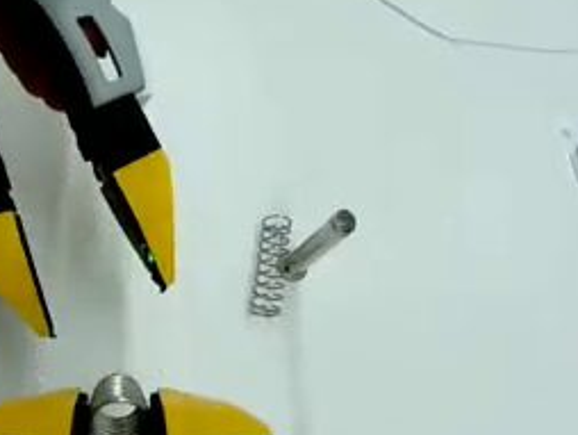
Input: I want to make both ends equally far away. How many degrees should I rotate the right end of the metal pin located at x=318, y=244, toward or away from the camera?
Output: Turn it away from the camera by 54 degrees
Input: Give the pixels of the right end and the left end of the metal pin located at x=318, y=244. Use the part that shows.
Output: x=352, y=213 and x=283, y=275
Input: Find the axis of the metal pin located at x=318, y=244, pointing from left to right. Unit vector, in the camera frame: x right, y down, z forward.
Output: [0.40, -0.44, -0.81]
